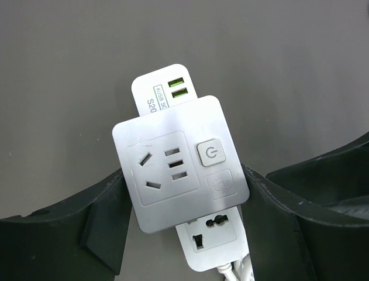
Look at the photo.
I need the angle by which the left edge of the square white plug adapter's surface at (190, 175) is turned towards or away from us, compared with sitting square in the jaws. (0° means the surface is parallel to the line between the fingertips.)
3° towards
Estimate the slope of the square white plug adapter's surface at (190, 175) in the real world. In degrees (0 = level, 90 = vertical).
17°
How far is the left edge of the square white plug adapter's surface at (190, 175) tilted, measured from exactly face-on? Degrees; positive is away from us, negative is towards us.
-3
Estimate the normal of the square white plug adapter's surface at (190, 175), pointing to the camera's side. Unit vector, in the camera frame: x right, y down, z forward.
x=0.03, y=-0.12, z=-0.99
